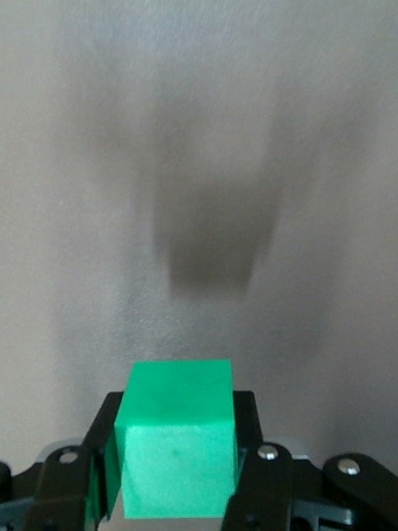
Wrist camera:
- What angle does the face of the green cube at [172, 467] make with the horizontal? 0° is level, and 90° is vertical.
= 4 deg.
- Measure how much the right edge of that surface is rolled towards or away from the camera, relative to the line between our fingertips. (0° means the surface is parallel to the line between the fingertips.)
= 2 deg towards the camera.
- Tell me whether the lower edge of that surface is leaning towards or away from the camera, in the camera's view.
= Away from the camera.
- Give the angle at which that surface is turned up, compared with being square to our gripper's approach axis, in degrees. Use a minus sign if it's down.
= -9
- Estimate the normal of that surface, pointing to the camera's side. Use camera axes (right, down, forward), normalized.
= (-0.04, 0.31, -0.95)
